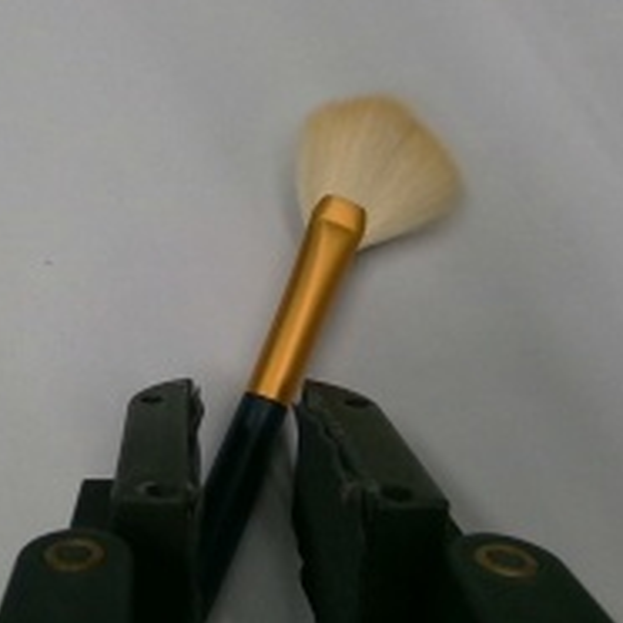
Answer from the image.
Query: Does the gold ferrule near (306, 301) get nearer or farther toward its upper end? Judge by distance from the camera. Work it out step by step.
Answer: Ends: upper (346, 200); lower (268, 398)
Axis, lower to upper (right, down, forward): (0.34, -0.90, 0.26)
Result: farther
